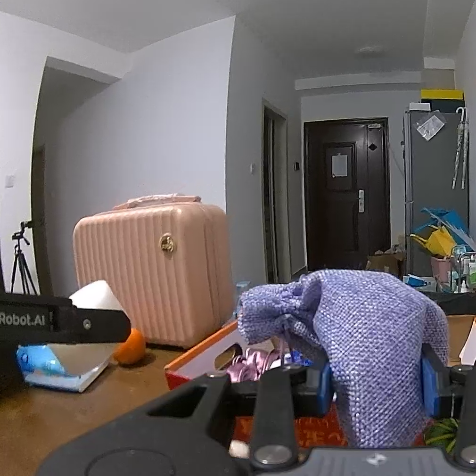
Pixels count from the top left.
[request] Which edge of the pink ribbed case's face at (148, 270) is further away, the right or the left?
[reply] the left edge
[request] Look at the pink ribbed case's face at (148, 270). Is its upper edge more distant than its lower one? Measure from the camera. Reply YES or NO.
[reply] NO
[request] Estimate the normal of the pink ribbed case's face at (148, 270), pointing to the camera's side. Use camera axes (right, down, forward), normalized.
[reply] x=-0.41, y=0.10, z=-0.91
